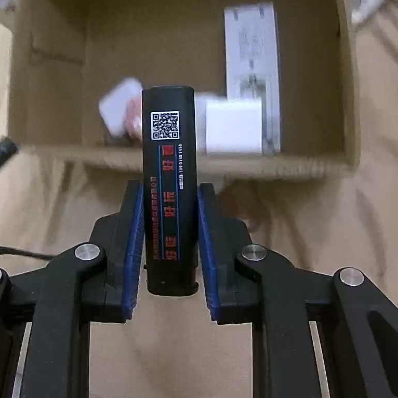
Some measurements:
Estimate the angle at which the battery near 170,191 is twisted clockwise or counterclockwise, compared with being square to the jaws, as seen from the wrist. 3° counterclockwise
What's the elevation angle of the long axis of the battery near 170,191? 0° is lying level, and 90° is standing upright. 21°
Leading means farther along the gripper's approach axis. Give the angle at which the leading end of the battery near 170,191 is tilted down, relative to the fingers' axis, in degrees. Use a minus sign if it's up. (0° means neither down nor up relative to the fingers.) -69
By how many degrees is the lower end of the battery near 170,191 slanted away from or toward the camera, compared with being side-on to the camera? 10° away from the camera
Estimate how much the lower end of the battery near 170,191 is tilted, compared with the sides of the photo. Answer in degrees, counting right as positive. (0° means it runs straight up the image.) 3
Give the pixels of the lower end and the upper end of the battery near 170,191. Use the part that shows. 174,296 and 165,86
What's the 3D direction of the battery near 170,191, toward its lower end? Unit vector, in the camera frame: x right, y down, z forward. (0.04, 0.98, 0.17)
